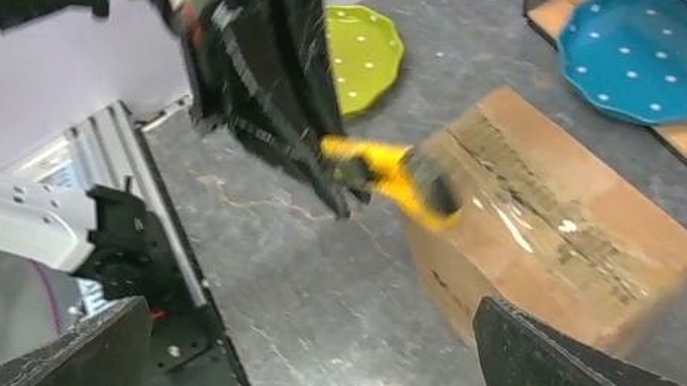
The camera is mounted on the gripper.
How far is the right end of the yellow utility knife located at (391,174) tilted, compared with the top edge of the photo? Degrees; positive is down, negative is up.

21

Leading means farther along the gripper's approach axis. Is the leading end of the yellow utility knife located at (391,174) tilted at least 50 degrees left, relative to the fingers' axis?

nope

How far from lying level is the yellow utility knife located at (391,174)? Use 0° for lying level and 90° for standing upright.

28 degrees

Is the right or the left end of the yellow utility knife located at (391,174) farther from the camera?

left

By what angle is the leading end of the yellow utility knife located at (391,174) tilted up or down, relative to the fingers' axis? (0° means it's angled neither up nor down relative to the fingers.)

down by 30 degrees

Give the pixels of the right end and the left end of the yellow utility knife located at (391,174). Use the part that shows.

(465,203) and (319,146)

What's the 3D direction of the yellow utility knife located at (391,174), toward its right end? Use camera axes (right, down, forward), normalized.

x=0.47, y=0.24, z=-0.85

